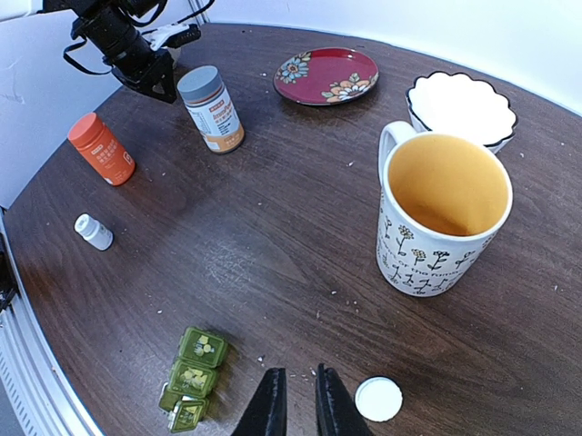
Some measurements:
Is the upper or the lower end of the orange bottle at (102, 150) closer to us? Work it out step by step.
Ends: lower (127, 179); upper (78, 120)
Axis, upper to lower (right, down, forward): (0.20, 0.54, 0.82)
Result: Upper.

